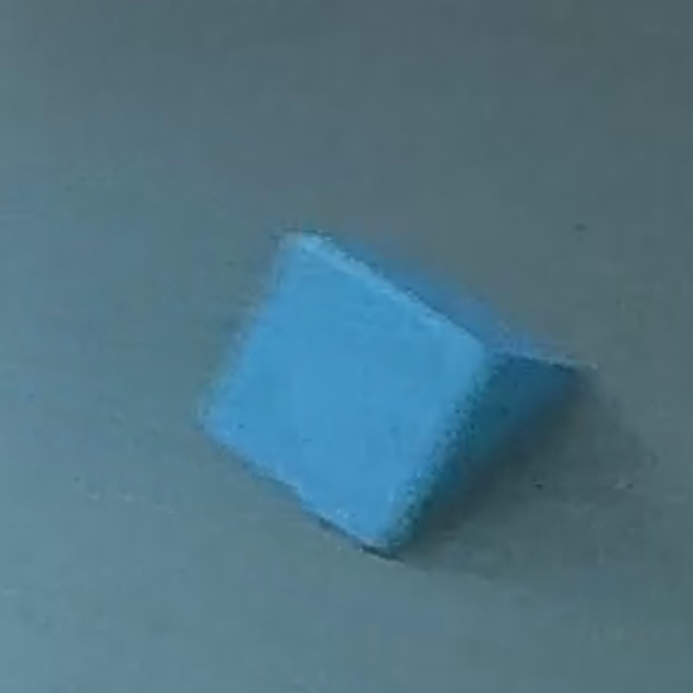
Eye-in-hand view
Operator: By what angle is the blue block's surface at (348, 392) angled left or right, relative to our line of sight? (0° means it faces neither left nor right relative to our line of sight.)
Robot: 31 deg left
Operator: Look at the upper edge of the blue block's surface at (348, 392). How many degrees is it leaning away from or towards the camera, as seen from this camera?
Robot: 2 deg away from the camera
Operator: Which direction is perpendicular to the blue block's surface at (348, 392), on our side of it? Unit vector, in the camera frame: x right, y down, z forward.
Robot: (-0.51, -0.05, -0.86)
